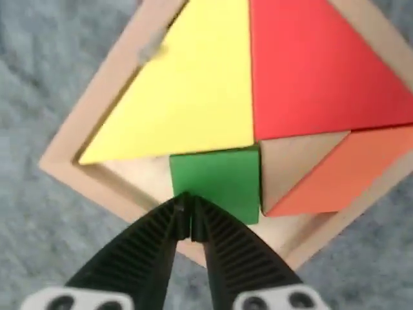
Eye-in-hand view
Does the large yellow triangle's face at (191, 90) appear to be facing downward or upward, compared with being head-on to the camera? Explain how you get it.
Normal (right, down, forward): (-0.01, 0.37, -0.93)
Result: downward
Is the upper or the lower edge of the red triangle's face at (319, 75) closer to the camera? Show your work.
Normal (right, down, forward): (0.03, 0.38, -0.93)
Result: the upper edge
